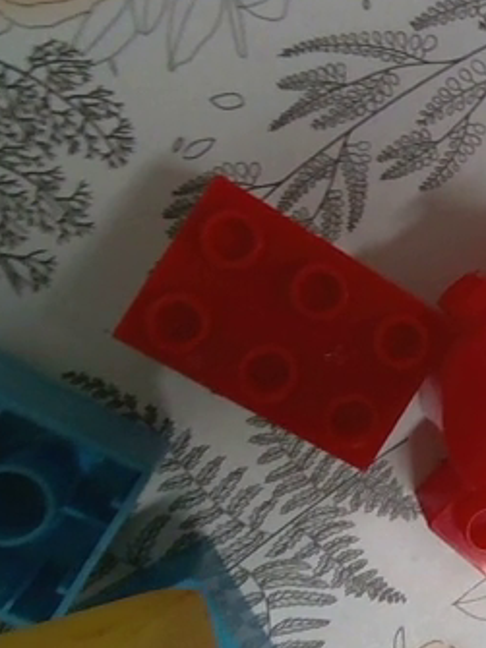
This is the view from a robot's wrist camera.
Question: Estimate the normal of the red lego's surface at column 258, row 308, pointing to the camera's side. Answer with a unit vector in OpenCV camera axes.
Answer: x=-0.13, y=0.11, z=-0.99

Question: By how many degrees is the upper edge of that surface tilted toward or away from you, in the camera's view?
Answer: 5 degrees toward me

